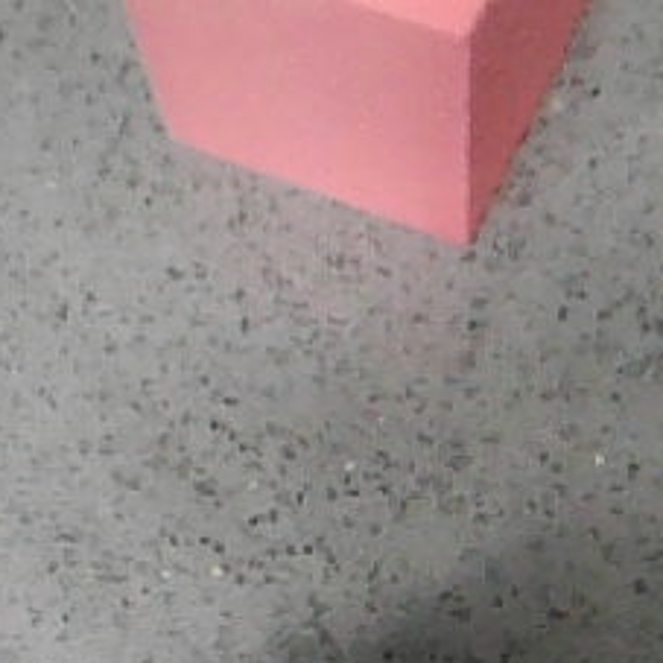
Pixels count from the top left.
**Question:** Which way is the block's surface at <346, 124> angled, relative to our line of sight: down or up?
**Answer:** down

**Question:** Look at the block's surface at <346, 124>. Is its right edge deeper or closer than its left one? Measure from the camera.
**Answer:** closer

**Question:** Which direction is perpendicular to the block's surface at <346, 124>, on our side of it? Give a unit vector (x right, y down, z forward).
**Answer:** (-0.43, 0.83, -0.37)

